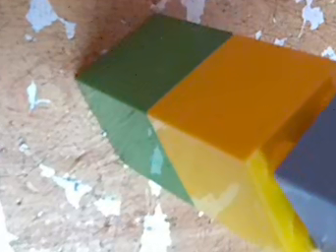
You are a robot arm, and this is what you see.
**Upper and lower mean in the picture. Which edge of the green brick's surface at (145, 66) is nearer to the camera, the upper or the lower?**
the lower edge

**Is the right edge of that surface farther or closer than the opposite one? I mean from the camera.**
closer

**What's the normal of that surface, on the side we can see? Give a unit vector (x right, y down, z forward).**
(-0.44, -0.71, -0.56)

